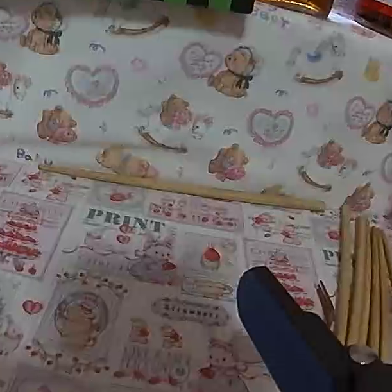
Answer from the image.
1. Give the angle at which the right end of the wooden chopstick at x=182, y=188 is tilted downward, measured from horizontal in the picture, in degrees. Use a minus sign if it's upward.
8
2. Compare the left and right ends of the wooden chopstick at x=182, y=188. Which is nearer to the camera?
the left end
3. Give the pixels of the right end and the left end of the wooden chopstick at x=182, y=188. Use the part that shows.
x=325, y=207 and x=37, y=167
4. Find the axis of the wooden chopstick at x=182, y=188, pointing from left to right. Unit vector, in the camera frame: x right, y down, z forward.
x=0.98, y=0.14, z=0.16
